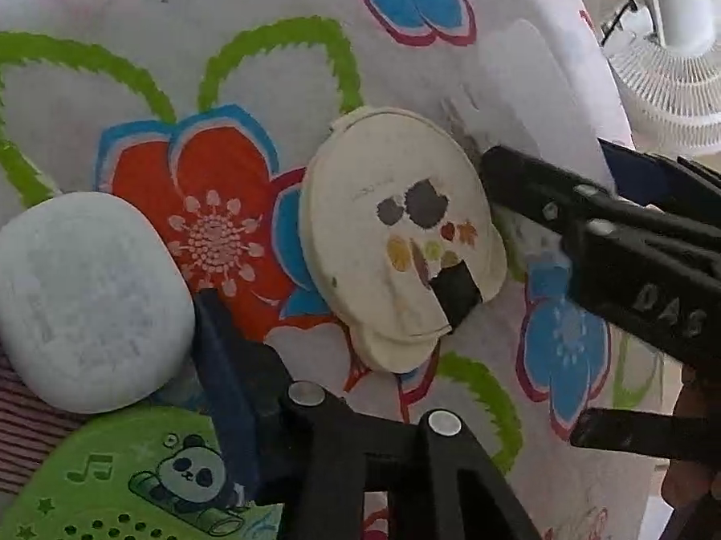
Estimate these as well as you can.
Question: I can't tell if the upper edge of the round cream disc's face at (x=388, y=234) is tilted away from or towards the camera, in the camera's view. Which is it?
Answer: Away

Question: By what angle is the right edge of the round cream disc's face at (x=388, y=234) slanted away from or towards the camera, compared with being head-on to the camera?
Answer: 35° away

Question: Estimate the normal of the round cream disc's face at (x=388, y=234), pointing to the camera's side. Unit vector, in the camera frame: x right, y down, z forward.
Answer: (0.51, -0.17, -0.84)

